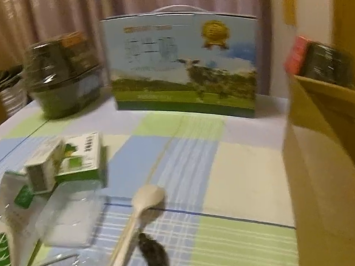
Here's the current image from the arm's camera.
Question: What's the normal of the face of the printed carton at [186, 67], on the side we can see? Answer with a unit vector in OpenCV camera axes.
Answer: x=-0.17, y=0.43, z=-0.88

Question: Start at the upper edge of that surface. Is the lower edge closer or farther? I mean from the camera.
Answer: farther

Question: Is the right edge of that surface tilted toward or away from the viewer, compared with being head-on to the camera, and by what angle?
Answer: toward by 8 deg

